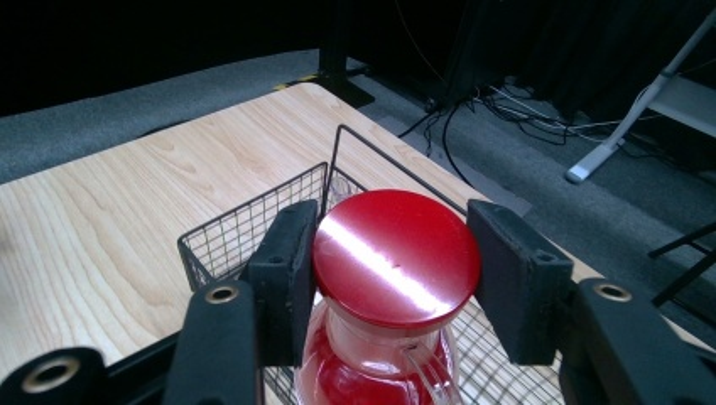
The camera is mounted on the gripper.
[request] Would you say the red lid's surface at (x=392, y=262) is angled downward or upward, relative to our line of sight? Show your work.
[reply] Normal (right, down, forward): x=0.05, y=-0.66, z=-0.75
Result: upward
